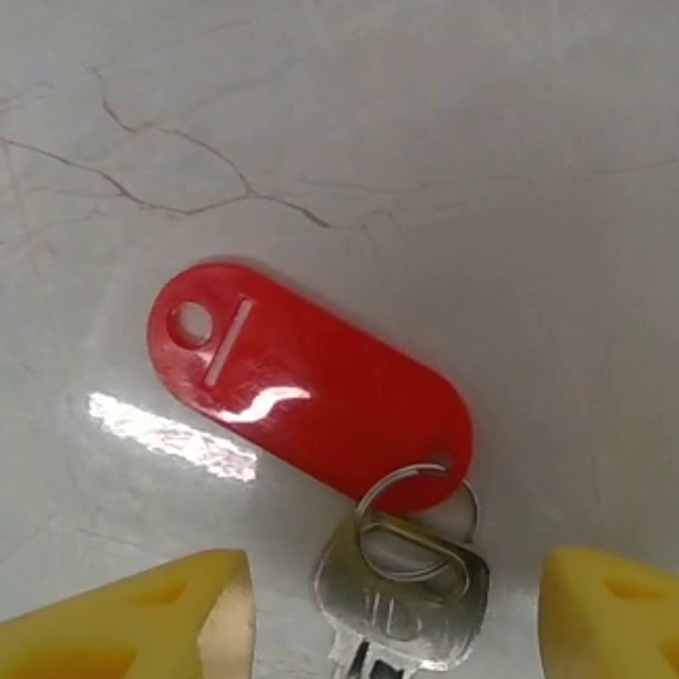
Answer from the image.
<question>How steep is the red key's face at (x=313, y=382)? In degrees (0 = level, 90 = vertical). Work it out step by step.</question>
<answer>Normal (right, down, forward): [-0.17, 0.14, -0.97]
Up: [-0.19, 0.19, -0.96]
Result: 3°.</answer>
